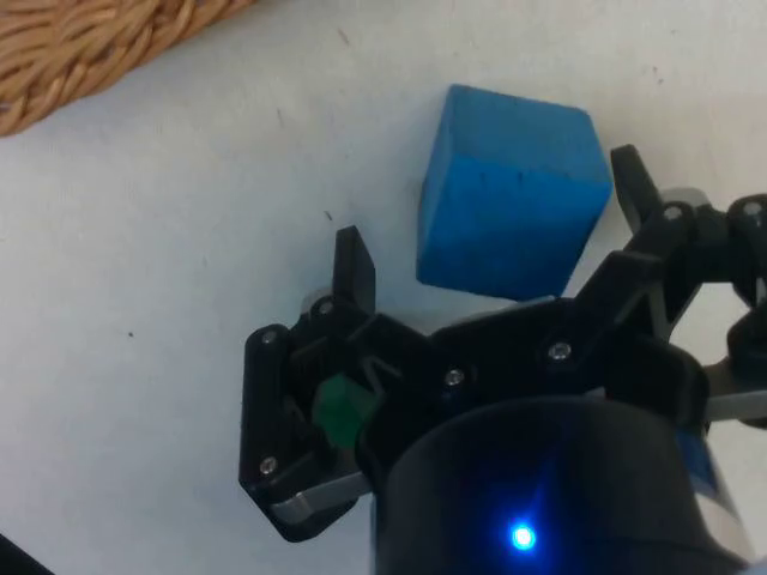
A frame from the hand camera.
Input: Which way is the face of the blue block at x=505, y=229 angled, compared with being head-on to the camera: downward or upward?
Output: Down.
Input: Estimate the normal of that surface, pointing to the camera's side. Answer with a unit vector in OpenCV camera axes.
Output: [-0.06, 0.63, -0.77]
